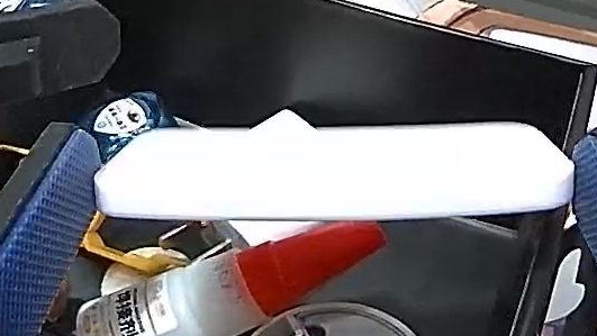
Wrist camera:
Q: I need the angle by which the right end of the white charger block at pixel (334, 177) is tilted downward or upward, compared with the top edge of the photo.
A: upward by 2°
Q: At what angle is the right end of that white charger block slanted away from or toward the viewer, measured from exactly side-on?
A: toward the viewer by 1°
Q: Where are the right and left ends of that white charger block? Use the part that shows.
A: (572, 160) and (96, 177)
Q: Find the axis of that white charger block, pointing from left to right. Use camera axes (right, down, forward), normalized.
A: [1.00, -0.03, -0.07]
